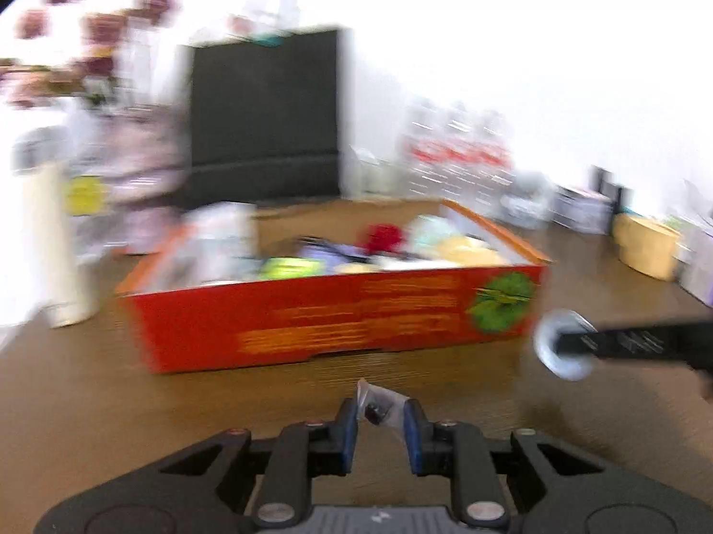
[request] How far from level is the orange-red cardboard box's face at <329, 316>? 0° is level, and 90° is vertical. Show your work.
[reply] Normal (right, down, forward): x=0.17, y=0.43, z=-0.89
Up: x=-0.02, y=-0.92, z=-0.39
Result: 87 degrees
